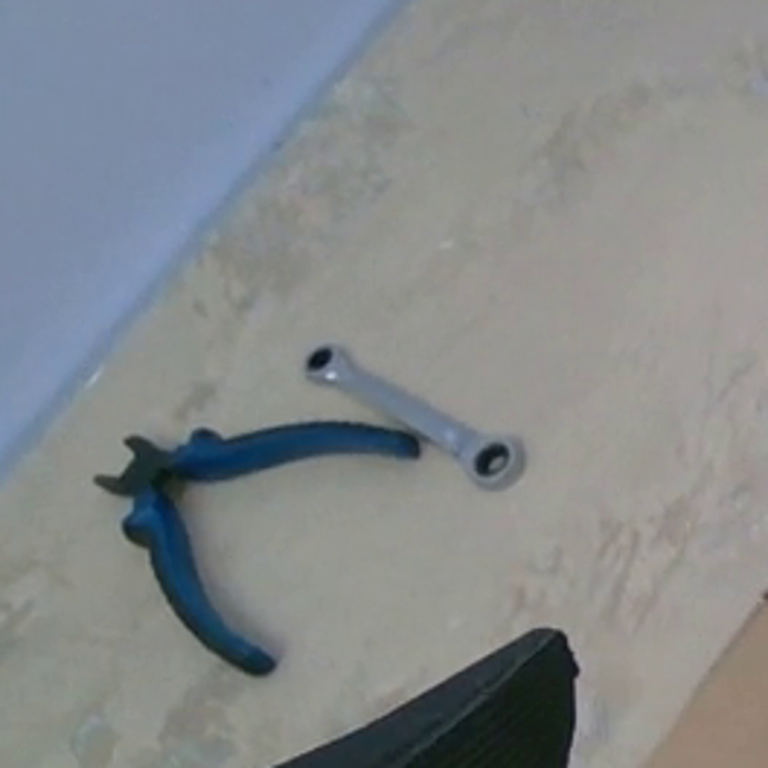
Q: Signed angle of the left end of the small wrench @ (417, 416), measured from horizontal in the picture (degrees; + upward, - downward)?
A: 31
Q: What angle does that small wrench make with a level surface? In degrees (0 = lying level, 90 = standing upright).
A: 1 deg
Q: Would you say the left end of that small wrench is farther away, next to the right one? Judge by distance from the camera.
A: Yes
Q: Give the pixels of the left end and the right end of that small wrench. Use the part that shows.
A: (310, 353) and (519, 477)
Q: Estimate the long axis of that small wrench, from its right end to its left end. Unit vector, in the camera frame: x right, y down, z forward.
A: [-0.58, -0.37, 0.73]
